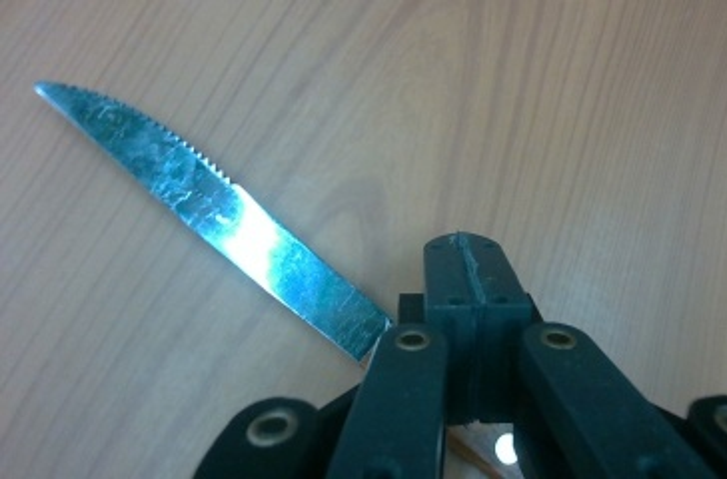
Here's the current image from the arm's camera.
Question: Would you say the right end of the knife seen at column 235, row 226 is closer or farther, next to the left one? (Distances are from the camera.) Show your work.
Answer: Ends: right column 373, row 344; left column 52, row 71
Axis, left to right (right, down, forward): [0.76, 0.63, -0.18]
Result: Closer

